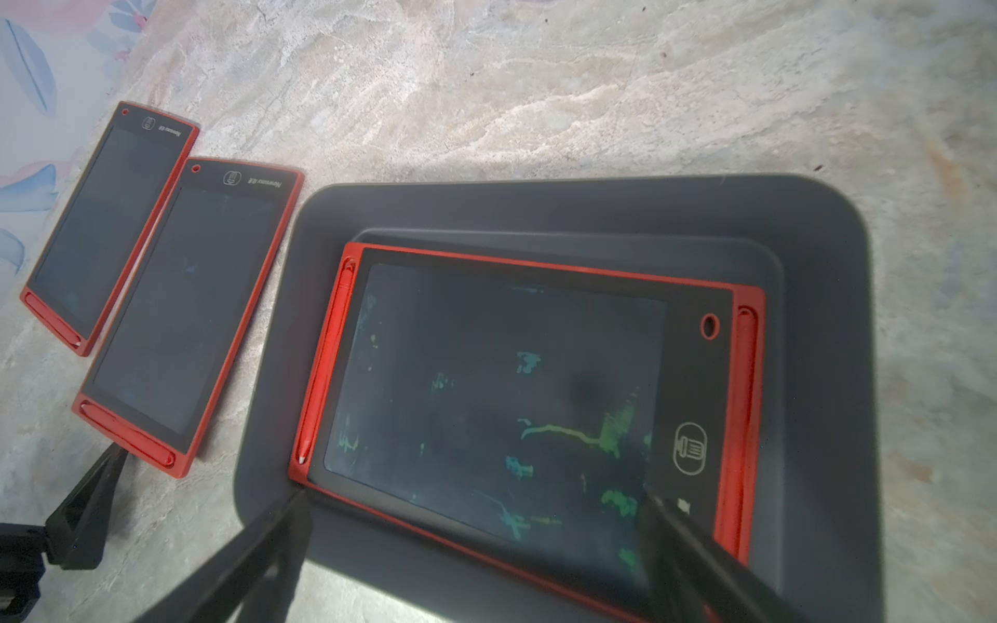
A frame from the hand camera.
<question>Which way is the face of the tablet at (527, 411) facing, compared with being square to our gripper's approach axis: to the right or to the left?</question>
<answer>Left.</answer>
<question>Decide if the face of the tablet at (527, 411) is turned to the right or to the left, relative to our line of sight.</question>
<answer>Left.</answer>
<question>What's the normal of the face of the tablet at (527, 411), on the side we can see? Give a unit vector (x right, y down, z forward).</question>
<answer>(-0.24, -0.20, -0.95)</answer>
